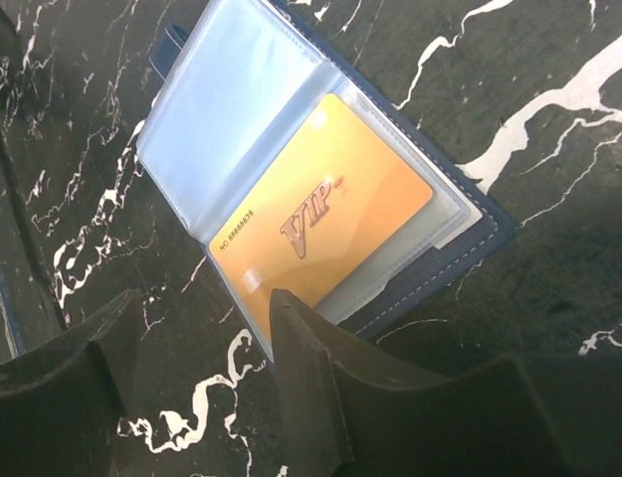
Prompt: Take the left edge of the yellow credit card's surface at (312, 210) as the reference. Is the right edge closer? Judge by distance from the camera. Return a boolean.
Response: true

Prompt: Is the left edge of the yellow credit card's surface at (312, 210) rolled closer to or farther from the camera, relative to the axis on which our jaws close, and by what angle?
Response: 45° farther

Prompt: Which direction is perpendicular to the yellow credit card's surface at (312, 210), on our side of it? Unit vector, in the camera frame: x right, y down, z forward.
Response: [-0.51, 0.04, -0.86]

